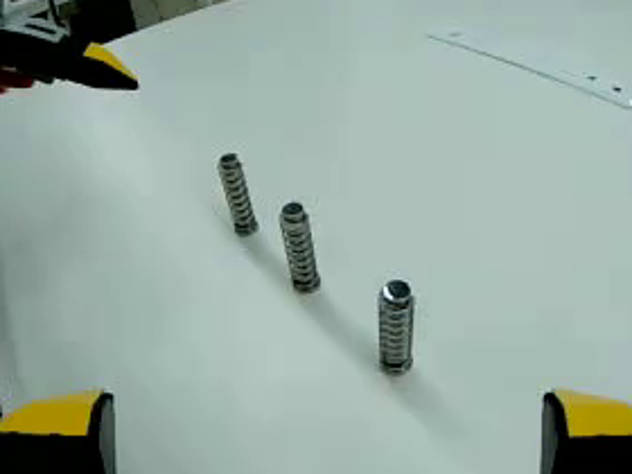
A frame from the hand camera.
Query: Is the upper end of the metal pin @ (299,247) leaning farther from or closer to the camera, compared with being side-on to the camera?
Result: closer to the camera
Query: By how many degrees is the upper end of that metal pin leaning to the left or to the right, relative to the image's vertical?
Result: 11° to the left
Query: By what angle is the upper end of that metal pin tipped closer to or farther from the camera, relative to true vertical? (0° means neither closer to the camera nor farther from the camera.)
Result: 0°
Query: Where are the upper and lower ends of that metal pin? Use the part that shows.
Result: (290,203) and (308,292)
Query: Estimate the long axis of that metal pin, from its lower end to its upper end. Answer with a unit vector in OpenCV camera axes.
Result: x=-0.12, y=-0.74, z=-0.67
